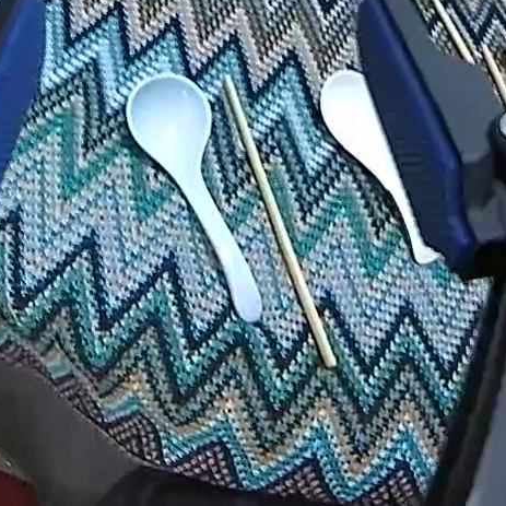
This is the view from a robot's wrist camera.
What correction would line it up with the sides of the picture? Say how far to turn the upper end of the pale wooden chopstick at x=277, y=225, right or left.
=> turn it 20° right
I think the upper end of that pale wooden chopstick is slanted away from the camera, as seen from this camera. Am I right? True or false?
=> true
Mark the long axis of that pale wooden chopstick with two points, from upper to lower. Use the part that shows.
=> x=225, y=77 and x=332, y=368
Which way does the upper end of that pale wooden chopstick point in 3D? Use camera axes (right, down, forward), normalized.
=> x=-0.29, y=-0.91, z=0.29
